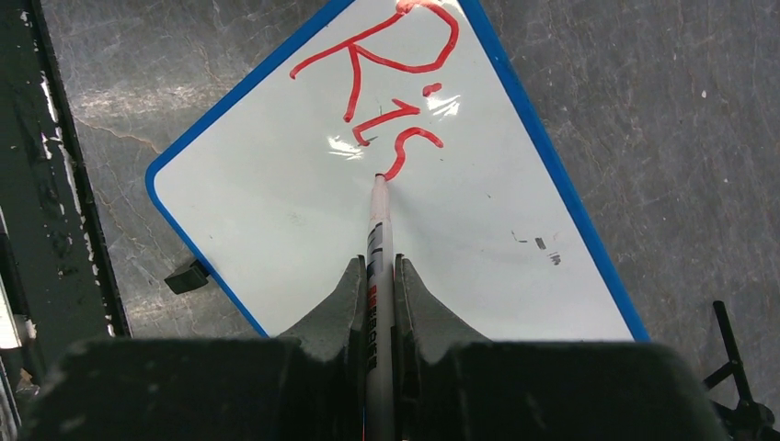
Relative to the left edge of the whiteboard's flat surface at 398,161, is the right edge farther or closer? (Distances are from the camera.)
closer
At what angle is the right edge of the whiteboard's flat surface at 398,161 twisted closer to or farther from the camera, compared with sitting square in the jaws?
18 degrees closer
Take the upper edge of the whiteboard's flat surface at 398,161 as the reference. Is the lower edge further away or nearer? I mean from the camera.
further away
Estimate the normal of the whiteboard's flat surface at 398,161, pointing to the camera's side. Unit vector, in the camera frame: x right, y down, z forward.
(-0.30, 0.45, -0.84)
